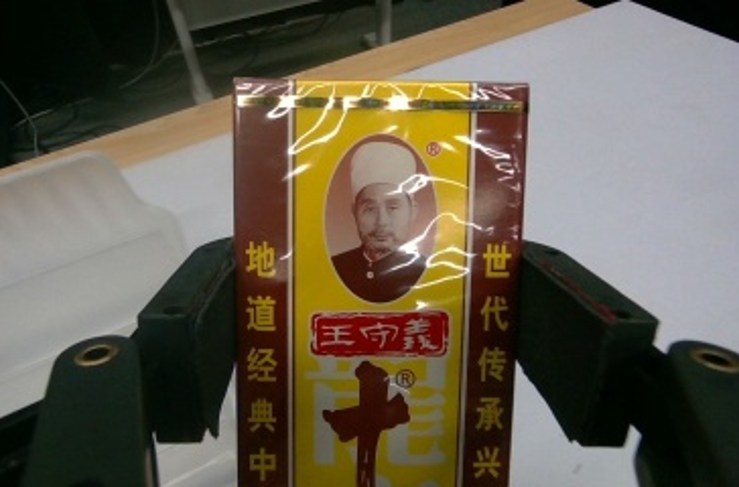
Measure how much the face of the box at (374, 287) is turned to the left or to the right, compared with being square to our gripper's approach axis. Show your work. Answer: Normal (right, down, forward): x=0.09, y=0.11, z=-0.99
Fingers: x=-0.08, y=-0.32, z=0.94
Result: 0°
